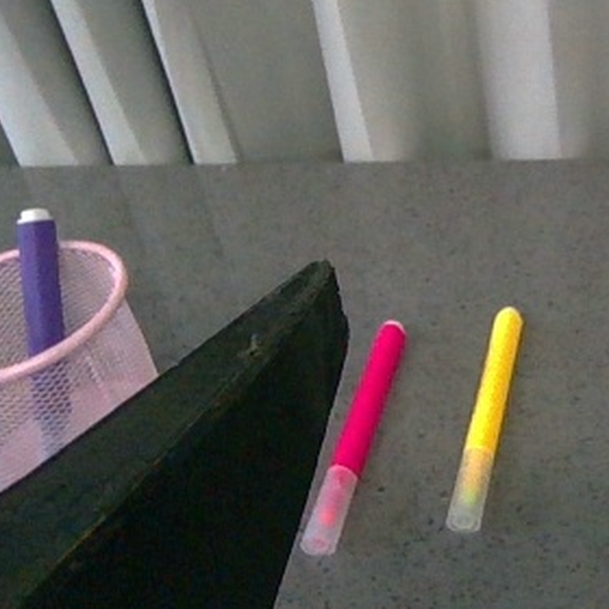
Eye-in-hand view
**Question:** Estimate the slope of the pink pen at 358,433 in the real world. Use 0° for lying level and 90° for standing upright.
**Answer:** 3°

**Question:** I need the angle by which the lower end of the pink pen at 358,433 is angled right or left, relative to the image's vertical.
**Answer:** left by 20°

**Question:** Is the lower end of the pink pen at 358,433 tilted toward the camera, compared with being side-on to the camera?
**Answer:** yes

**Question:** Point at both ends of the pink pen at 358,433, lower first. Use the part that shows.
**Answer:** 314,555 and 397,323

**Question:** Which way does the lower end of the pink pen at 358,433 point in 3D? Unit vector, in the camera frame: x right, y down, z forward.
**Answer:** [-0.31, 0.69, -0.66]

